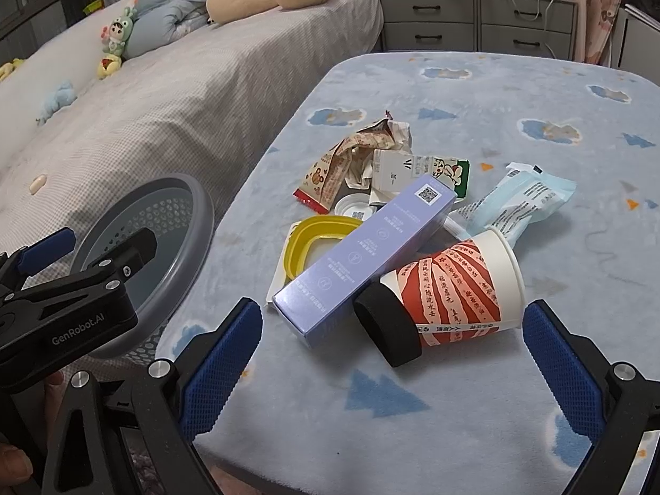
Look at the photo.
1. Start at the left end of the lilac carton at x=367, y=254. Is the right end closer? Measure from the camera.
No
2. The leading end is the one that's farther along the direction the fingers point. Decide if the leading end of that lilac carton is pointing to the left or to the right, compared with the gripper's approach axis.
To the right
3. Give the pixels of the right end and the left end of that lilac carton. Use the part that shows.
x=446, y=184 and x=288, y=323
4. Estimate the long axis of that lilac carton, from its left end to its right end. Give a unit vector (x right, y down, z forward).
[0.74, -0.60, 0.31]
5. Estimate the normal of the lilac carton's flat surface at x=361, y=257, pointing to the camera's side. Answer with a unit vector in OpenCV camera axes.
[-0.05, -0.50, -0.87]
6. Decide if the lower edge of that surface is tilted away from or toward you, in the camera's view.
Toward me
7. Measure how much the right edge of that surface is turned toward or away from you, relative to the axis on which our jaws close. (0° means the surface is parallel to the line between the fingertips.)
6° away from me
